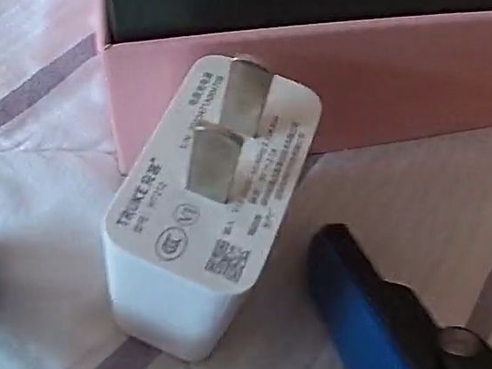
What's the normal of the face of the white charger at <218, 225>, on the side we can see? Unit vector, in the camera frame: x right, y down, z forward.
x=0.15, y=-0.49, z=-0.86

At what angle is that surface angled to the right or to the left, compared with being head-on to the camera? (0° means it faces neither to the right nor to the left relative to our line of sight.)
7 deg right

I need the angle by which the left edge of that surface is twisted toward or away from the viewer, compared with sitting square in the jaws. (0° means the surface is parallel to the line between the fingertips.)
1 deg away

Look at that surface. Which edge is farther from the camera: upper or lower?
Upper

